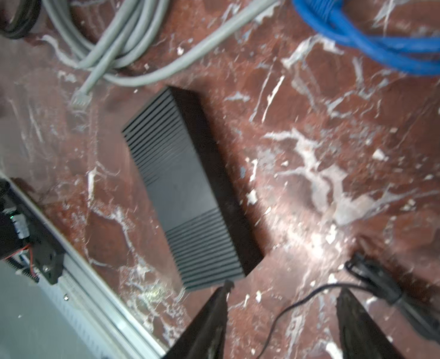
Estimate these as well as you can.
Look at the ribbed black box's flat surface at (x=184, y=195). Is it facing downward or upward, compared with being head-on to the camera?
down
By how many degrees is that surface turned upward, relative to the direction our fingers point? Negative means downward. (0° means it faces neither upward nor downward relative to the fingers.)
17
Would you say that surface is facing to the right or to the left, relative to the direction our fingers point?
left
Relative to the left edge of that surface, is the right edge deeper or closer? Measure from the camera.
closer
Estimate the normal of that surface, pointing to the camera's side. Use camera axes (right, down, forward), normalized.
x=-0.62, y=0.15, z=-0.77
